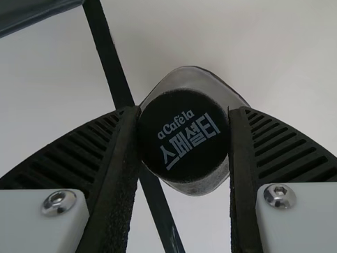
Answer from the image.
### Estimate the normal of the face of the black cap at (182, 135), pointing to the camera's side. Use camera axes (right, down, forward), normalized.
x=-0.22, y=0.12, z=-0.97

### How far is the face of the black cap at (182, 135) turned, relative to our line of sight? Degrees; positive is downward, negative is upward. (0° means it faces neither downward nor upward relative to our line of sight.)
9

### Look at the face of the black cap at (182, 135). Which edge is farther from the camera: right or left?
the left edge

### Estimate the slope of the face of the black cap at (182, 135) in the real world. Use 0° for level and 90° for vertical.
8°

